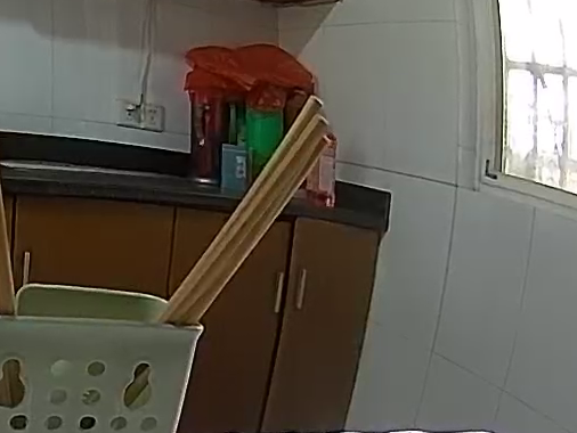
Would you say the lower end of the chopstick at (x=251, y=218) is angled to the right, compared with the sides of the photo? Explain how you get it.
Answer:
Ends: lower (x=170, y=328); upper (x=326, y=106)
Result: no
